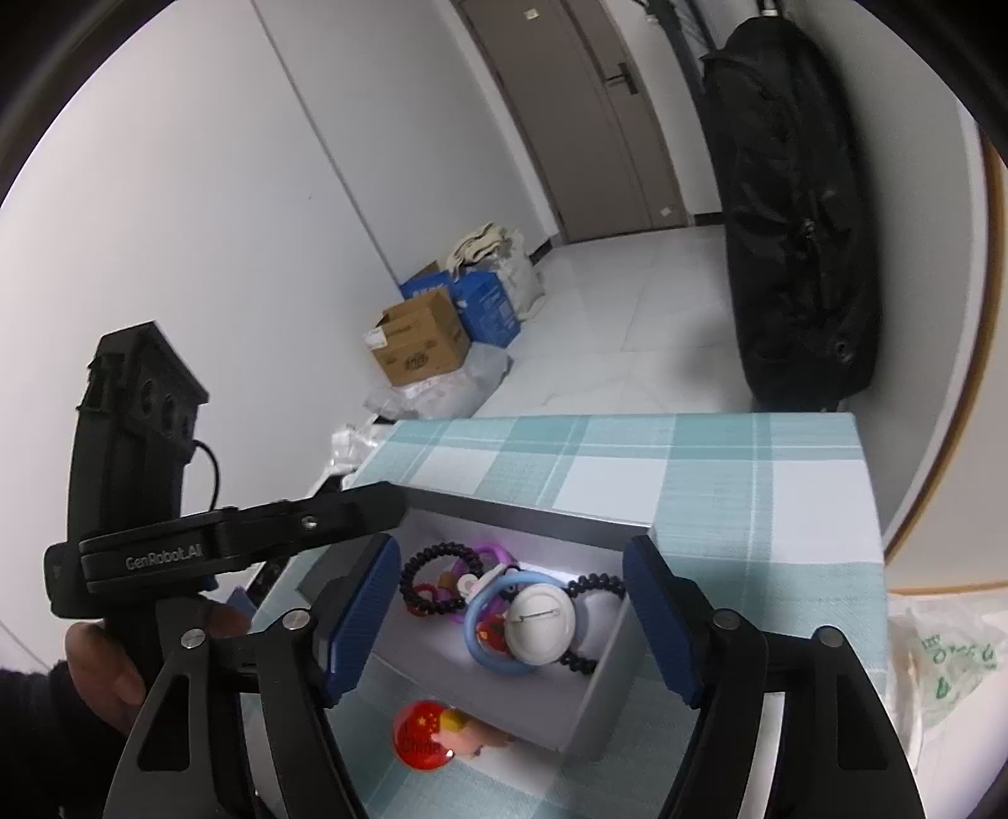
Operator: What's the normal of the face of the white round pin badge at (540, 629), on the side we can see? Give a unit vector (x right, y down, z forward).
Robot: x=-0.59, y=-0.50, z=-0.64
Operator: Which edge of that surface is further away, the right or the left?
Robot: Left
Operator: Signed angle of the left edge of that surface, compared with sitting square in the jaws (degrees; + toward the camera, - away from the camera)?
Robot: -35
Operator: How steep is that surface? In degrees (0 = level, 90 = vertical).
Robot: 21°
